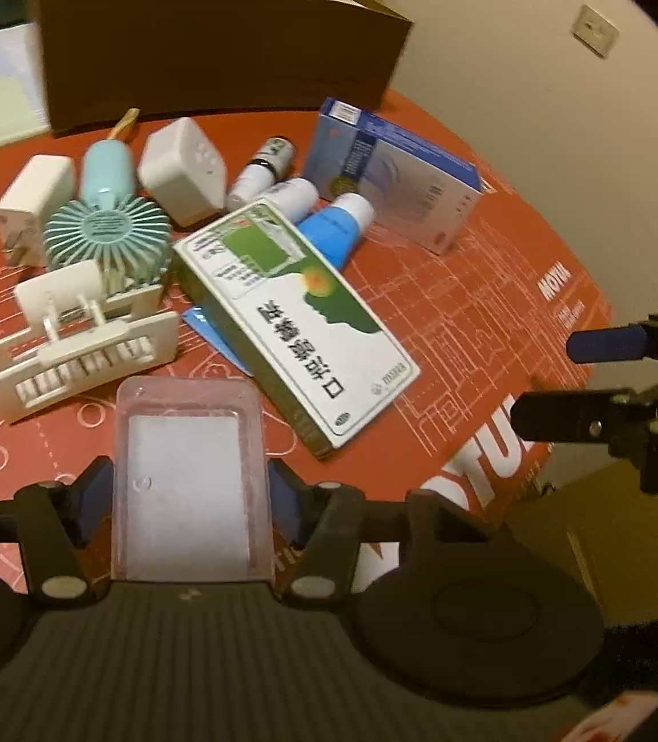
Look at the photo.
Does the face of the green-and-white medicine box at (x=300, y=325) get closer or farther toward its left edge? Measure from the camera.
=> closer
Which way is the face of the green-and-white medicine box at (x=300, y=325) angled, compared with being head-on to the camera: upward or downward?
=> up
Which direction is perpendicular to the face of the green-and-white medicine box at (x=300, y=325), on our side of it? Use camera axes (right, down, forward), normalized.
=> [0.30, -0.35, -0.89]
